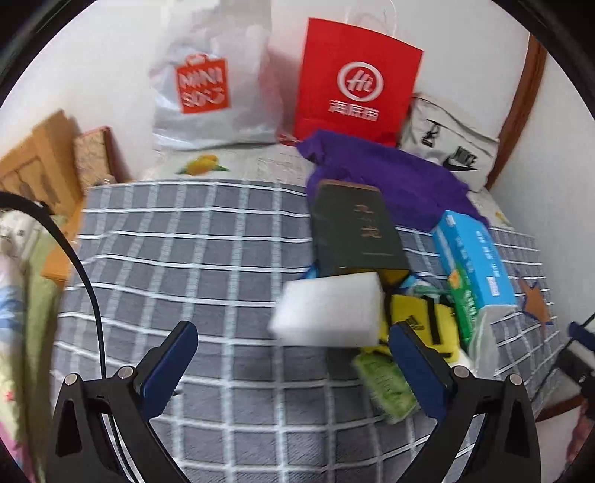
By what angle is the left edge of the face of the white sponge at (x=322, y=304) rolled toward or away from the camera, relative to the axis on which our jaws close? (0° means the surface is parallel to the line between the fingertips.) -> Away from the camera by 29°
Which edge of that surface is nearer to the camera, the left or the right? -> The right edge
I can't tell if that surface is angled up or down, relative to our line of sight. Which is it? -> Up
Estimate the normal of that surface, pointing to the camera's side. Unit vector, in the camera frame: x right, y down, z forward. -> x=-0.46, y=-0.67, z=-0.58
